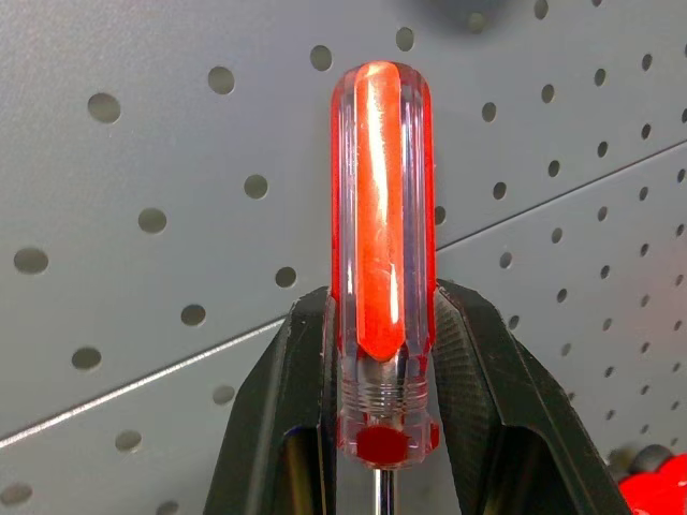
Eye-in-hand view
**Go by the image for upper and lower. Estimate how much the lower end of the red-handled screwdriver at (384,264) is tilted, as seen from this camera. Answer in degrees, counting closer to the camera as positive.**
5

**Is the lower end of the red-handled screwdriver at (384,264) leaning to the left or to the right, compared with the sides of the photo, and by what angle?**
0°

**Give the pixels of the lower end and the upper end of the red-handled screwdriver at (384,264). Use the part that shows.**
(383,469) and (383,61)

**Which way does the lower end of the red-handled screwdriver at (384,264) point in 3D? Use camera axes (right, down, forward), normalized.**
[-0.01, 1.00, -0.08]

